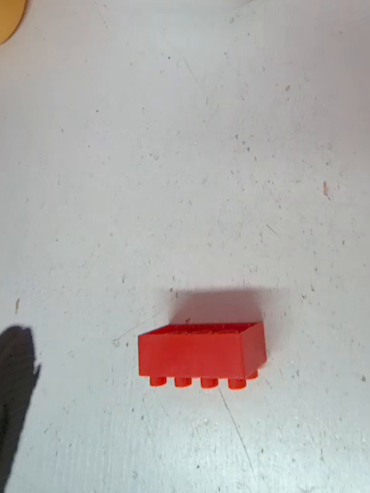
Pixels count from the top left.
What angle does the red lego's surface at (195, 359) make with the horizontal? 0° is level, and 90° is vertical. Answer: 1 deg
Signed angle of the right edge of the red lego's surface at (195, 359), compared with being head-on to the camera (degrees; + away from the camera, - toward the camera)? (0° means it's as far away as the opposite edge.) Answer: -30
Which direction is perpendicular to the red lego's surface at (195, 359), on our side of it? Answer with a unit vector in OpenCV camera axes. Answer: [-0.52, 0.01, -0.86]
